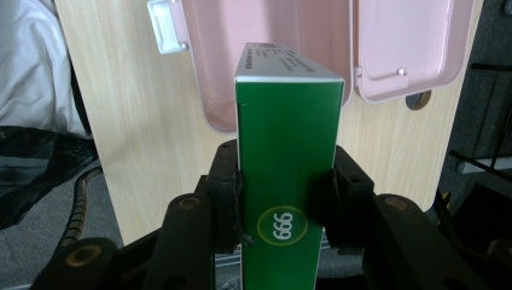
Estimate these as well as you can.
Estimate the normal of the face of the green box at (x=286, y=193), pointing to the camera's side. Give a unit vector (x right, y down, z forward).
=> [0.04, 0.35, -0.94]
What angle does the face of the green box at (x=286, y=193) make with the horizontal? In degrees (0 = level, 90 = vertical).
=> 9 deg.
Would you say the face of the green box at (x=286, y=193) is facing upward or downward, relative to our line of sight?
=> Down.
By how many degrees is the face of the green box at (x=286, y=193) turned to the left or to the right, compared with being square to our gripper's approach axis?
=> 2 deg right.
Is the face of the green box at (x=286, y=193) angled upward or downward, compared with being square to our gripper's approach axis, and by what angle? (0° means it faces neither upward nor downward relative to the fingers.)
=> 3 deg down.
